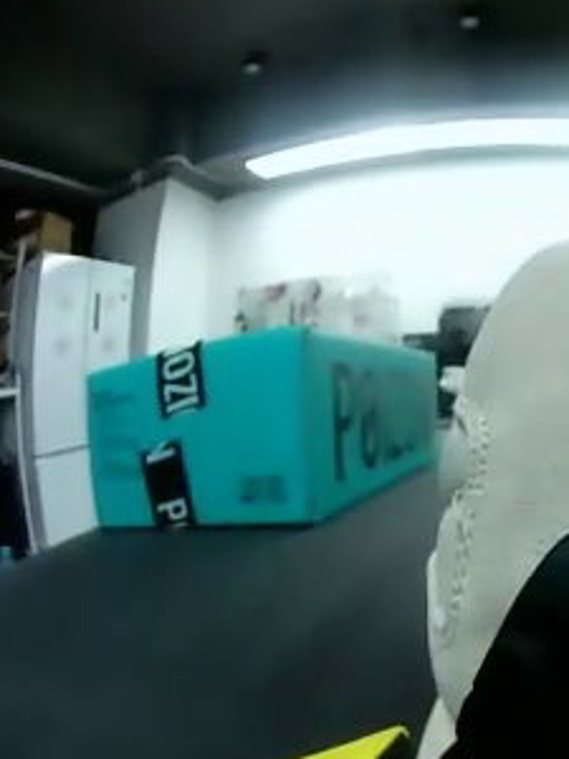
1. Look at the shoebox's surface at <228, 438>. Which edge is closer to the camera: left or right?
the right edge
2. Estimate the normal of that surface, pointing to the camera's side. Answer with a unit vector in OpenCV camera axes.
(-0.50, 0.00, -0.87)
